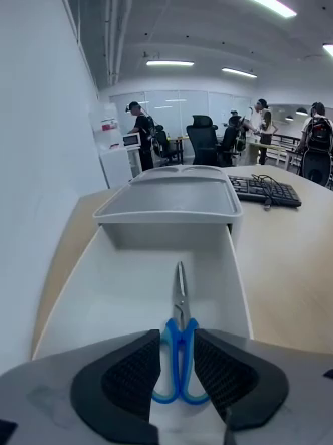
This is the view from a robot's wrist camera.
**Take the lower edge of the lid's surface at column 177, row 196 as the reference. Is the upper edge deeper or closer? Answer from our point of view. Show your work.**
Normal (right, down, forward): x=-0.11, y=-0.85, z=-0.52
Result: deeper

